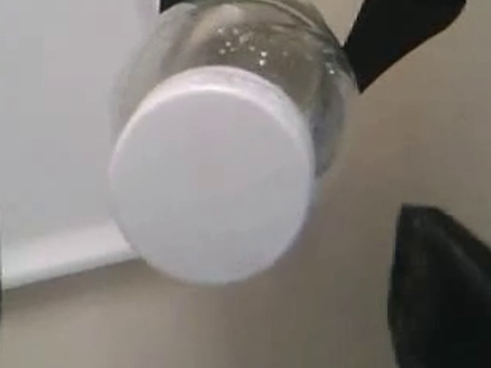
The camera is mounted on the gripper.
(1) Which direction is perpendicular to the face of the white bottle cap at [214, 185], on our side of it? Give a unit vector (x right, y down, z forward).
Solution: (-0.08, 0.13, -0.99)
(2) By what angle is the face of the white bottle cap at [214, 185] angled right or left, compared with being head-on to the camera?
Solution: 7 degrees left
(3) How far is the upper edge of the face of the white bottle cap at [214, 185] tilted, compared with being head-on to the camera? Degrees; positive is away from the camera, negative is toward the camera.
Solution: -8
